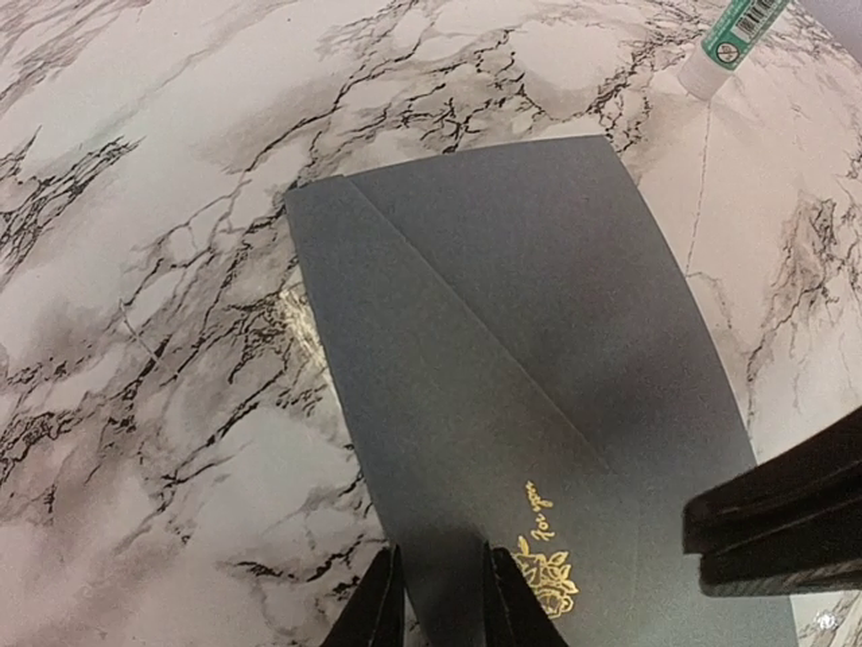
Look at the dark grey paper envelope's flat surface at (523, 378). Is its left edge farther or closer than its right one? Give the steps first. Normal (right, down, forward): [0.11, -0.32, -0.94]
Result: Closer
